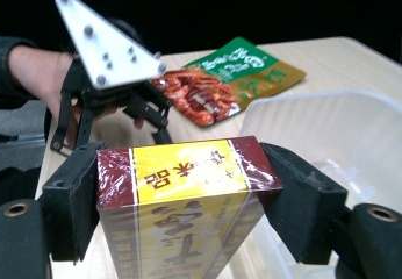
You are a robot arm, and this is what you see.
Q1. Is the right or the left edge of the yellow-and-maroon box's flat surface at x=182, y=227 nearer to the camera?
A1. left

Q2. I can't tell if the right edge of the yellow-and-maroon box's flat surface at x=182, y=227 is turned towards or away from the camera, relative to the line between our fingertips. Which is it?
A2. away

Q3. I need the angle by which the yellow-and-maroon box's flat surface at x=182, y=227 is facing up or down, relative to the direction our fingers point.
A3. 28 degrees down

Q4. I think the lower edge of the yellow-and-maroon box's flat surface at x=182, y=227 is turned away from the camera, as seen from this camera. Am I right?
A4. yes

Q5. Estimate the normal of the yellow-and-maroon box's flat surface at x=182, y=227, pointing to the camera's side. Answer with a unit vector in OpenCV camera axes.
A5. (0.26, 0.71, -0.65)

